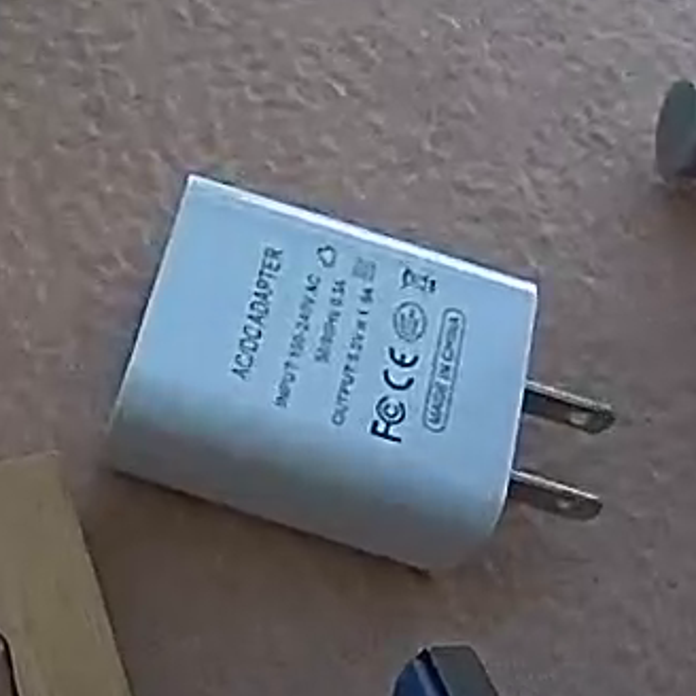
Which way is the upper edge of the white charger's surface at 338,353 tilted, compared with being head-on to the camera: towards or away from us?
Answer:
away
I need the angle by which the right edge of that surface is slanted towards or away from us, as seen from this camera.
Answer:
17 degrees away
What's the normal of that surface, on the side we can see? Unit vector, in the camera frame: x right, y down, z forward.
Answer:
[0.27, -0.41, -0.87]
